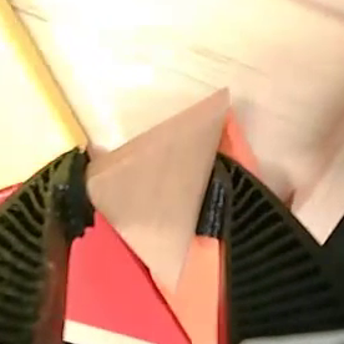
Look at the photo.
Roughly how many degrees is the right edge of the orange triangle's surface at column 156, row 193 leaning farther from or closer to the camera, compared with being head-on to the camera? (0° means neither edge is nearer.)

2° farther from the camera

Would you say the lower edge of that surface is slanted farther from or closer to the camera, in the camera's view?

farther from the camera

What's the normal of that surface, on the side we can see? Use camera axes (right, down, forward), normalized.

[0.06, 0.48, -0.88]

